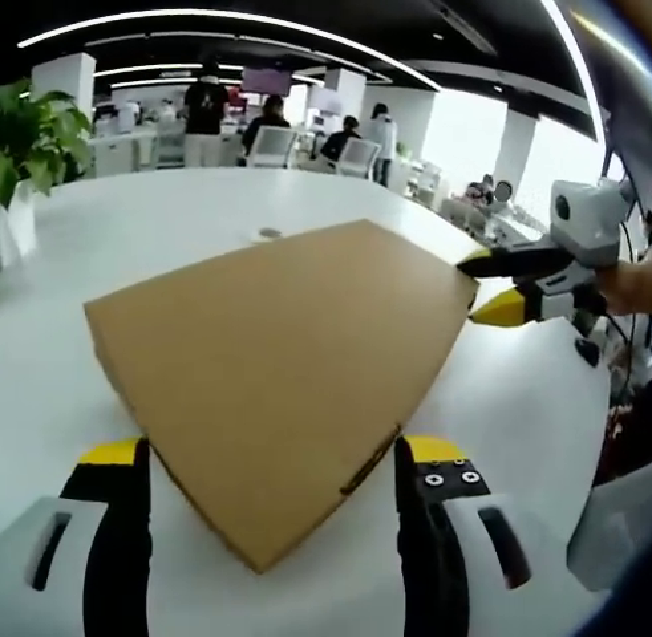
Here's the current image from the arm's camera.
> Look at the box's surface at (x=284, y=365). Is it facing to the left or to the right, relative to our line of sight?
Right.
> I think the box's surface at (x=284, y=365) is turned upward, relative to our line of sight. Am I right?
Yes.
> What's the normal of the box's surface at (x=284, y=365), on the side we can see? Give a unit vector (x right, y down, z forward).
(0.26, -0.73, -0.63)
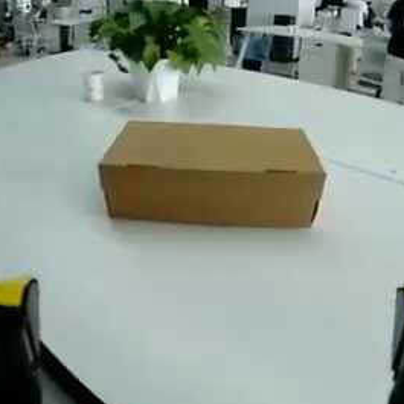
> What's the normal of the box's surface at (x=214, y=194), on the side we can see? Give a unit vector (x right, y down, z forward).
(-0.07, 0.59, -0.80)
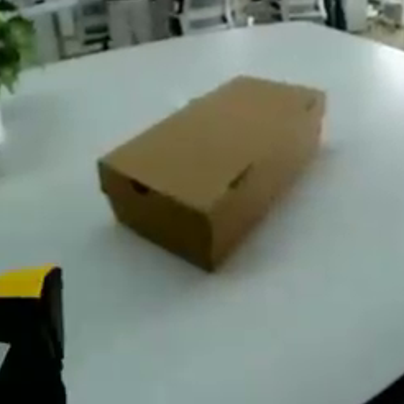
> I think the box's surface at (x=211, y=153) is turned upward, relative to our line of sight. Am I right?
Yes.
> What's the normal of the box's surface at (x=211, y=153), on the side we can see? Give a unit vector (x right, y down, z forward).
(-0.11, -0.75, -0.65)
